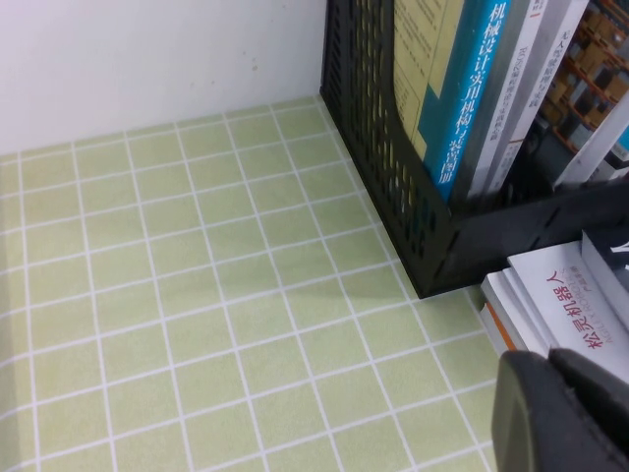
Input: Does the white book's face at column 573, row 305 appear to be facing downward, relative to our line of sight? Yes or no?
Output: no
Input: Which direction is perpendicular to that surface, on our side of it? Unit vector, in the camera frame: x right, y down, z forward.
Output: [-0.02, -0.60, -0.80]
